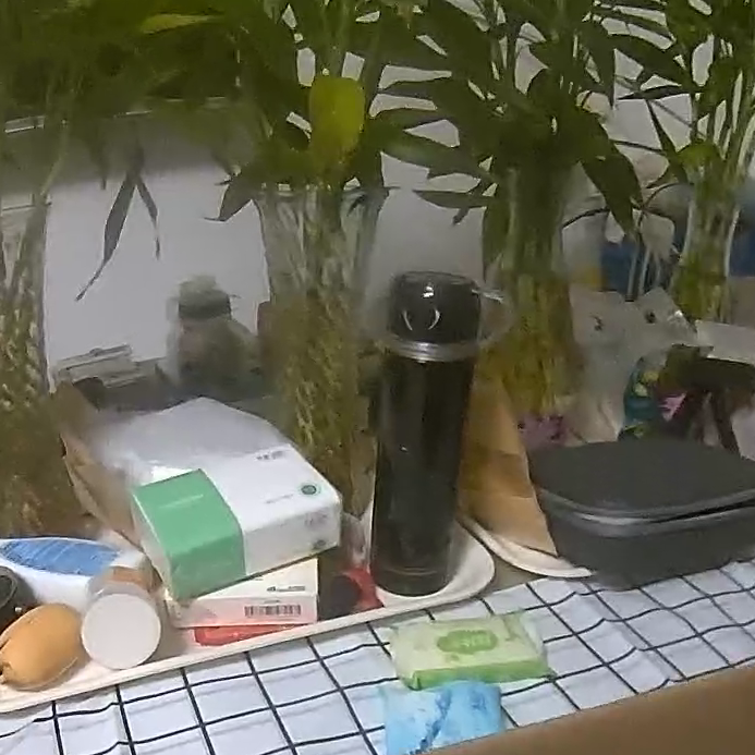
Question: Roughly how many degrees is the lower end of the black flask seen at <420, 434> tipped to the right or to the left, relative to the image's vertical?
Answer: 4 degrees to the left

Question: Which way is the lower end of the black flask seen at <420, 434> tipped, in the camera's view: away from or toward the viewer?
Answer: away from the viewer

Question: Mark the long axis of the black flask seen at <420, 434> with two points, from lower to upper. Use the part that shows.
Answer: <408, 597> and <433, 271>

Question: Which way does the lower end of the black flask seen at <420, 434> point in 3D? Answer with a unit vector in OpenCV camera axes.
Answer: x=-0.04, y=0.95, z=0.31

